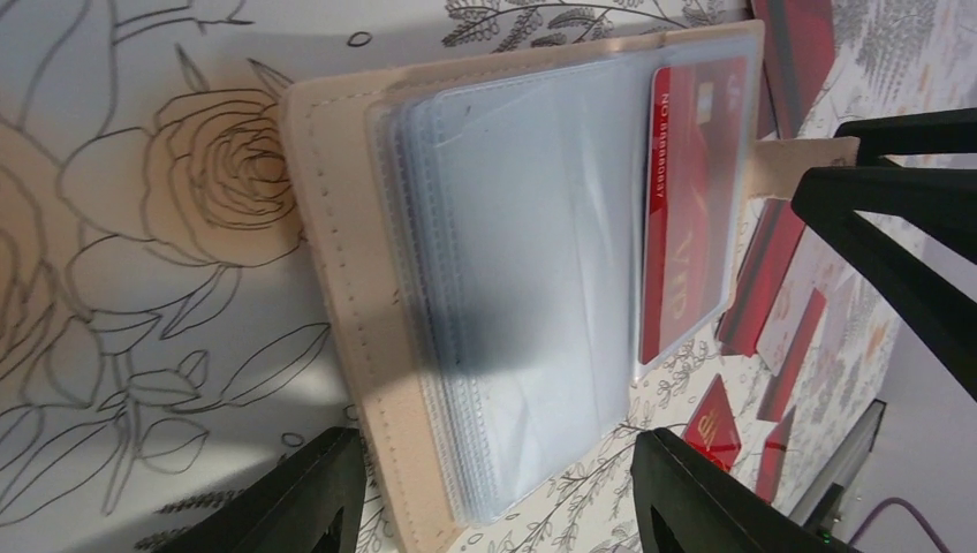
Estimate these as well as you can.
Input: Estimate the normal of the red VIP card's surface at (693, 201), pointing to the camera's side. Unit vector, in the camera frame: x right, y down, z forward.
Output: (0.68, 0.24, -0.69)
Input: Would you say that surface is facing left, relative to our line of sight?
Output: No.
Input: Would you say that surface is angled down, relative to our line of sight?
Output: Yes.
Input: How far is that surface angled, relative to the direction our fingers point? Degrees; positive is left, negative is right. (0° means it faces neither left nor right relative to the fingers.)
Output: -44
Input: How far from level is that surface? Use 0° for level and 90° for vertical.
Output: 2 deg.
